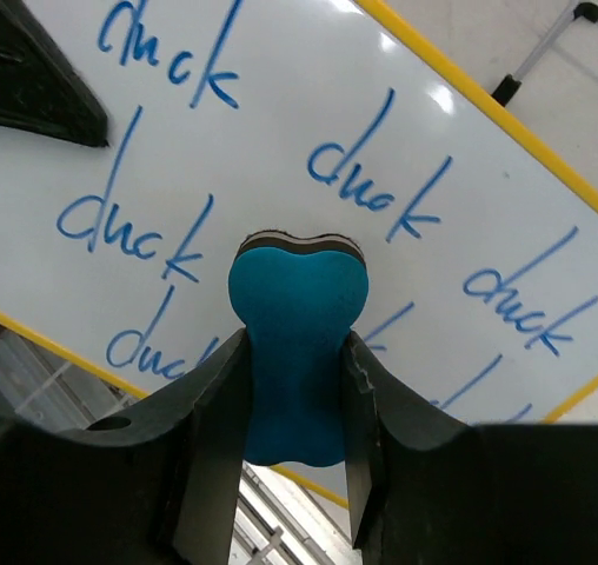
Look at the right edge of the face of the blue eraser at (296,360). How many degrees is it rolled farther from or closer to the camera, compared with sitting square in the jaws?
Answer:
2° farther
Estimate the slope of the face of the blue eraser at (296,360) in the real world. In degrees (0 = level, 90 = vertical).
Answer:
24°
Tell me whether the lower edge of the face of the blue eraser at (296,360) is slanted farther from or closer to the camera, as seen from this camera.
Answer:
farther
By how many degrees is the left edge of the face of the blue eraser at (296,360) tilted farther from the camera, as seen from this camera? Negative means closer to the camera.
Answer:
1
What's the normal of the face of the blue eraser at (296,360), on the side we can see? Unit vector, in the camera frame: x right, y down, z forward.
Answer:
(-0.01, 0.28, -0.96)
